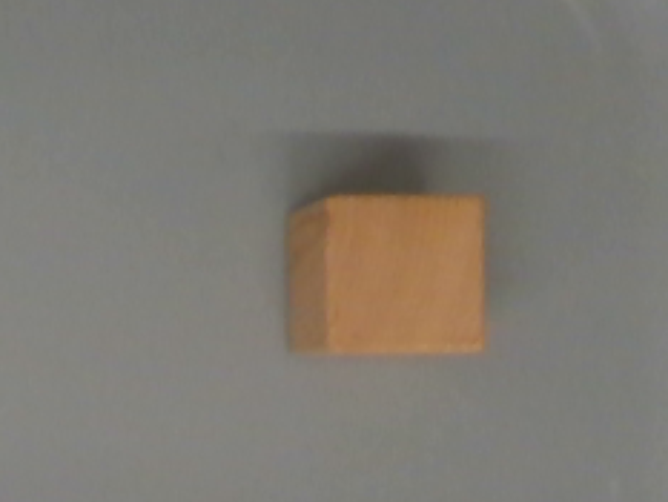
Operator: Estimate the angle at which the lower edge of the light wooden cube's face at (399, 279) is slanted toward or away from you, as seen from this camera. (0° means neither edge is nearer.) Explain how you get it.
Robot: Normal (right, down, forward): [0.27, -0.06, -0.96]
Result: Toward by 3 degrees.
